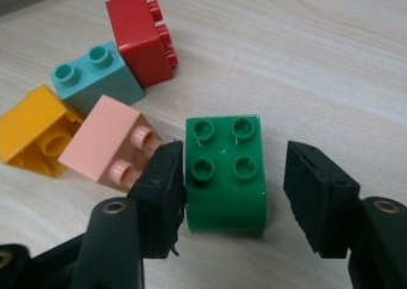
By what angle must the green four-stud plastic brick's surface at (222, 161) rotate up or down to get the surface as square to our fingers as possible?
turn it down by 32°
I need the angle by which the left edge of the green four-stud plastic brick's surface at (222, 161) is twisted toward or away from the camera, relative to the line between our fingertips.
away from the camera by 4°
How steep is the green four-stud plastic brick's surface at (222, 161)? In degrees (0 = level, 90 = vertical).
5°
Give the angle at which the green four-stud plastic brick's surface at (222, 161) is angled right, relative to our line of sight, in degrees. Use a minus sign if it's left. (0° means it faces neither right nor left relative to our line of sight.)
-1
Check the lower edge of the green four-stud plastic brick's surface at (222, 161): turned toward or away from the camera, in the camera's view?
toward the camera
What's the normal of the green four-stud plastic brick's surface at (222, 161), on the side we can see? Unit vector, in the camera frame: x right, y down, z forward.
x=-0.09, y=-0.24, z=-0.97
